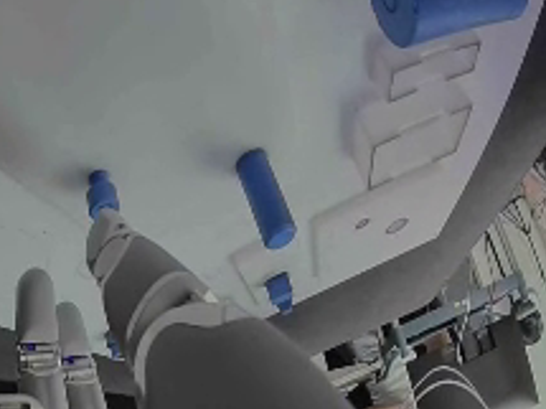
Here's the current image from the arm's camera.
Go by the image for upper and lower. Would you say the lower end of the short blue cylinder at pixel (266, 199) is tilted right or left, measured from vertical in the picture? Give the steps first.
Ends: lower (284, 245); upper (246, 153)
Result: Right
